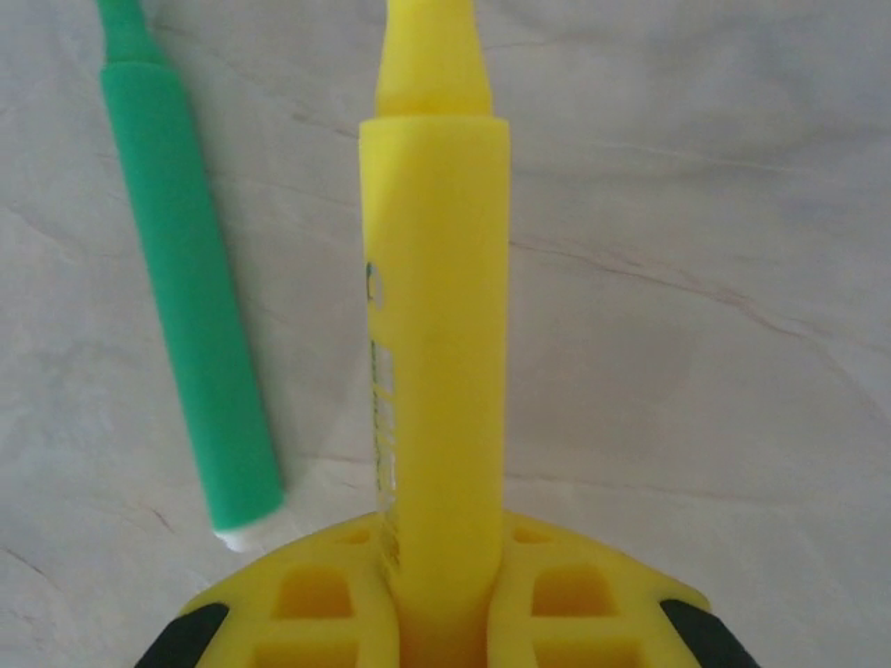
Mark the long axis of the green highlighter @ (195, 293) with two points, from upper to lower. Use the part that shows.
(120, 0) and (260, 544)
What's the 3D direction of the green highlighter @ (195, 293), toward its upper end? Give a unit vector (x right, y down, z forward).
[-0.21, -0.97, -0.09]
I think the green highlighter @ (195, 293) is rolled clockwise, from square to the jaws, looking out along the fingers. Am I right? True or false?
false
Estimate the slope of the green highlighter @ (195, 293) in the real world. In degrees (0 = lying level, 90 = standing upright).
0 deg
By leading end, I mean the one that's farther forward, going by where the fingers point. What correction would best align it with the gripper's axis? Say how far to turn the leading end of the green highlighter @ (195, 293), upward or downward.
turn it downward by 69 deg
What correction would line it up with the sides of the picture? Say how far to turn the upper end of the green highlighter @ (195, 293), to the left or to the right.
turn it to the right by 14 deg
